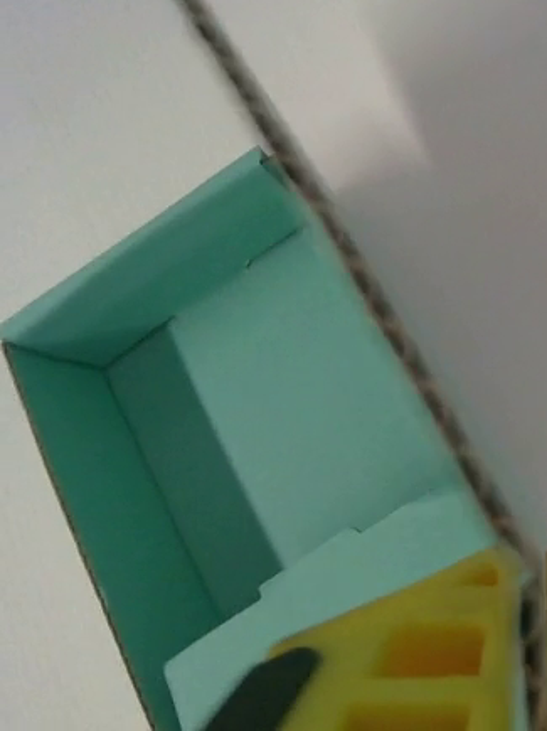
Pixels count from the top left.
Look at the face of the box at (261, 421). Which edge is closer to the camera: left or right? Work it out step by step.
Normal (right, down, forward): [-0.56, -0.12, -0.82]
Result: Right.
